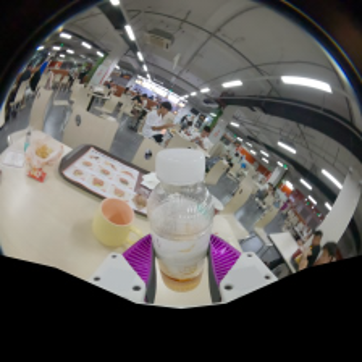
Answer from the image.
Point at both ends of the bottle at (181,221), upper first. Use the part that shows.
(178,149) and (183,291)

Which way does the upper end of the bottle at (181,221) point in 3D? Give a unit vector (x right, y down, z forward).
(-0.03, -0.96, -0.27)

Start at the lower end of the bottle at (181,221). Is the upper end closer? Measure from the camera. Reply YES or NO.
YES

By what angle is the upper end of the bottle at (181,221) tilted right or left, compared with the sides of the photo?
2° left.

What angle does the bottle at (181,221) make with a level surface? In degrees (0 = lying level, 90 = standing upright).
55°.

